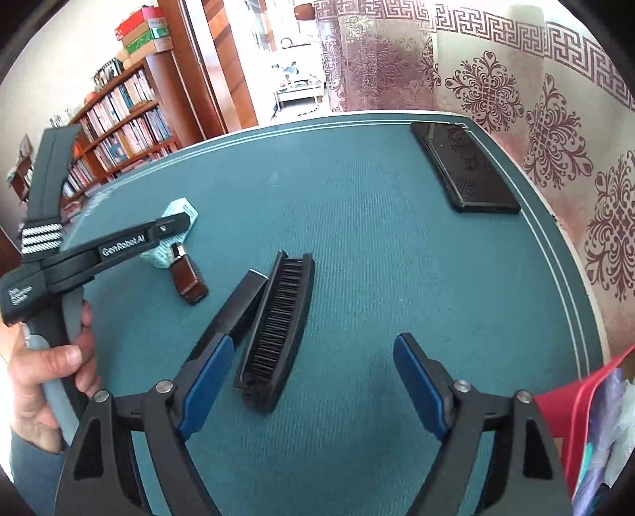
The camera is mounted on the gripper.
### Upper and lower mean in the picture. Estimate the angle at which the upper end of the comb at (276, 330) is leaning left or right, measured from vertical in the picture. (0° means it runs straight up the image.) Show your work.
Ends: upper (301, 250); lower (254, 411)
Result: right by 16 degrees

